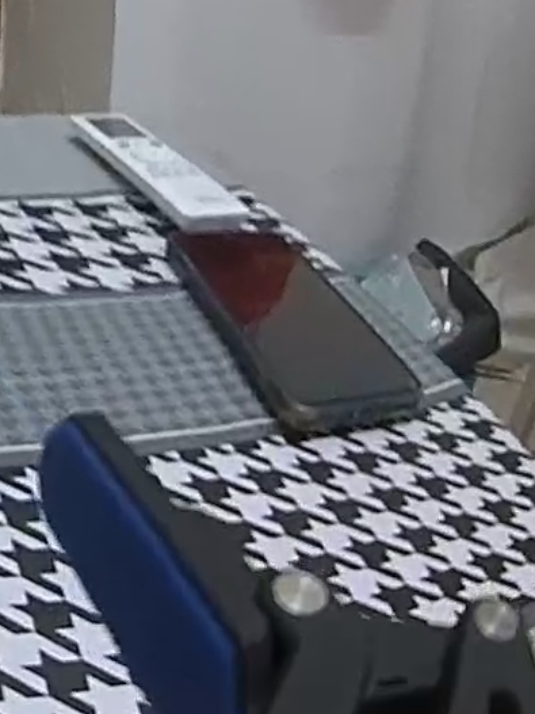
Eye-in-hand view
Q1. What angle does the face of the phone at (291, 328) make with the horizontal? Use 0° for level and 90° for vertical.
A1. 0 degrees.

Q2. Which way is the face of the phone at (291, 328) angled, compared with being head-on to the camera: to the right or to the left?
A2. To the right.

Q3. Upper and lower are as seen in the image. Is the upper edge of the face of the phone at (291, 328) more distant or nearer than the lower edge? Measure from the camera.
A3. More distant.

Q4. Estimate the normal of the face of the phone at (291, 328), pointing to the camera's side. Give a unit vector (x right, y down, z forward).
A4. x=0.24, y=-0.83, z=-0.50

